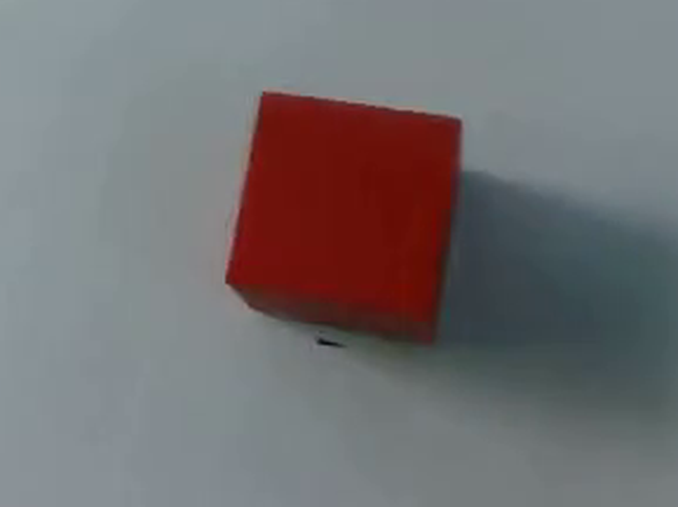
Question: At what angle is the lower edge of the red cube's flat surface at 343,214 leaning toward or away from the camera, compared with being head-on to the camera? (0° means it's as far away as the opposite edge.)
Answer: Toward by 13 degrees

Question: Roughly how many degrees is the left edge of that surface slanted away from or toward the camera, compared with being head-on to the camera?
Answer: Away by 5 degrees

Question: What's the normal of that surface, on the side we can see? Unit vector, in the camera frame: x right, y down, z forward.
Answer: [-0.09, -0.20, -0.98]

